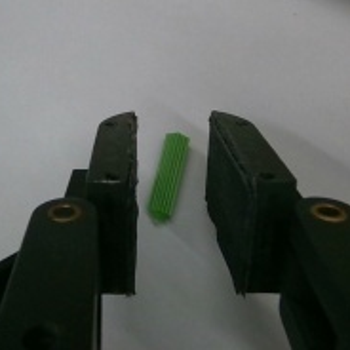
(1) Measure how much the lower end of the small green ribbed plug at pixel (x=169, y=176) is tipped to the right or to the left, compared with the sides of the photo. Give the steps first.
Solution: Ends: lower (x=158, y=221); upper (x=179, y=132)
Result: 14 degrees left.
